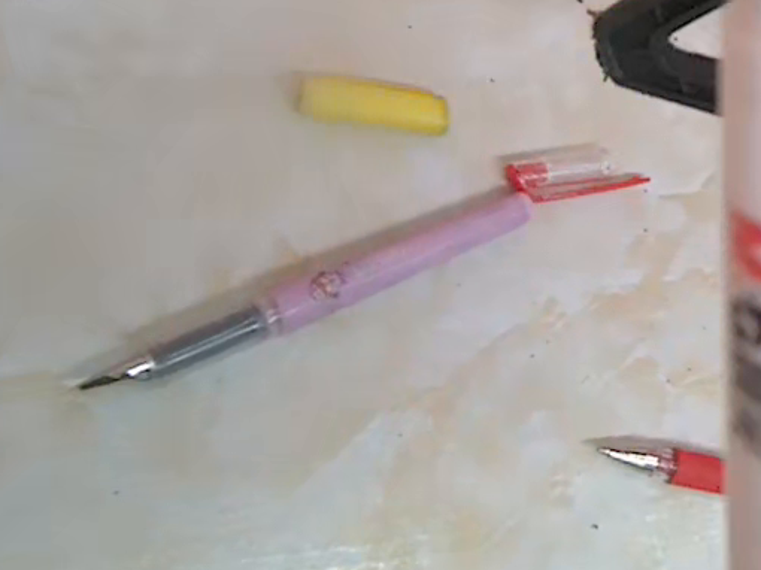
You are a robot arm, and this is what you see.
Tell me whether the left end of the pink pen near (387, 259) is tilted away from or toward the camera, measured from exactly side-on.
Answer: Toward the camera
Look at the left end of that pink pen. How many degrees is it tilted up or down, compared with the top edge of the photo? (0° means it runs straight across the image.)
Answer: Down by 25 degrees
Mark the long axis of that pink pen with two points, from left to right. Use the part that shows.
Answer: (85, 402) and (631, 144)
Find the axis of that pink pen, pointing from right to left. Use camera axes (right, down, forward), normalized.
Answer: (-0.84, 0.39, -0.38)
